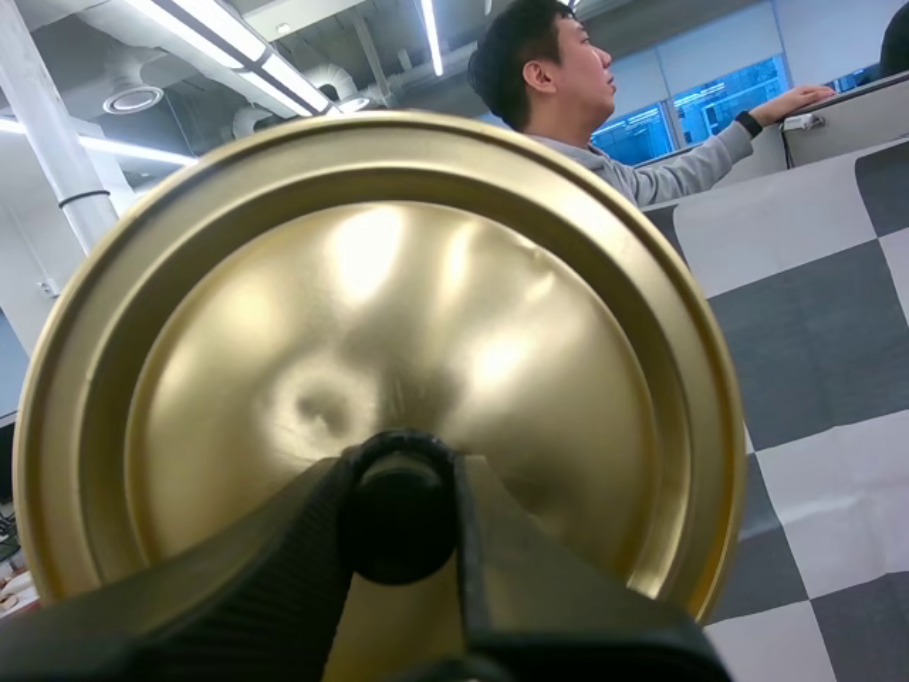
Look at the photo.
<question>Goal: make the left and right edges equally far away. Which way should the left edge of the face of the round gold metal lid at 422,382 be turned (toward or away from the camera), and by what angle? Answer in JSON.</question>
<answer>{"turn": "none", "degrees": 0}</answer>
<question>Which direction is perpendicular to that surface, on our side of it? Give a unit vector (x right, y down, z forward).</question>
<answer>x=0.05, y=-0.03, z=-1.00</answer>
